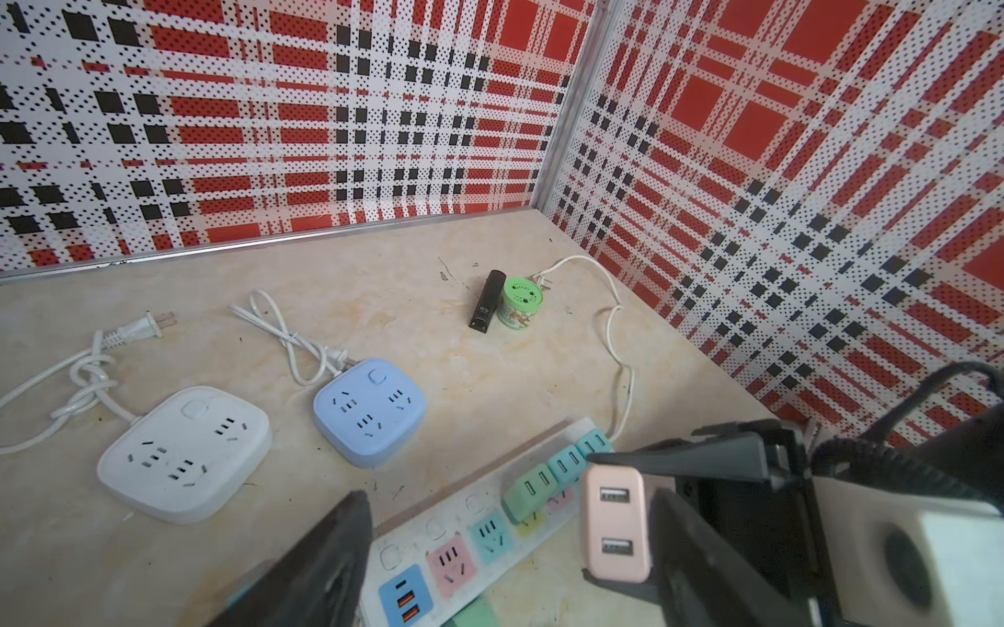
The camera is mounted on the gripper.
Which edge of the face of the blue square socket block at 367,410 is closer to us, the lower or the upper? The lower edge
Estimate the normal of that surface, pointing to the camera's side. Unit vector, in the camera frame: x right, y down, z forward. (0.27, -0.71, -0.65)
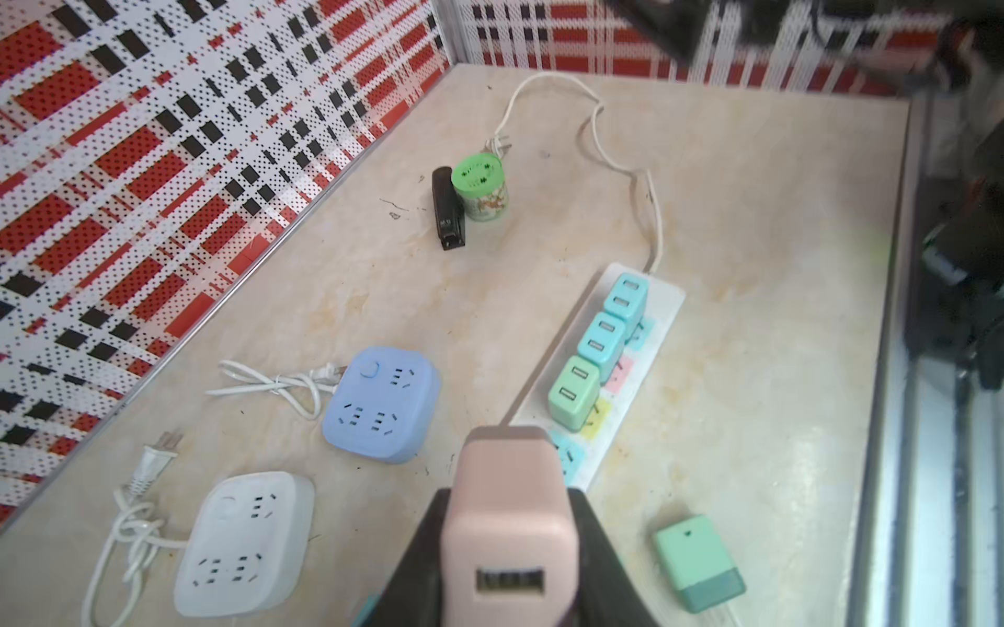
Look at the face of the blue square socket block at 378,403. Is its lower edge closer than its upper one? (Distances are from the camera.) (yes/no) Yes
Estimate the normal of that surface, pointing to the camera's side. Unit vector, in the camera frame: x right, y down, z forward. (-0.22, -0.51, -0.83)
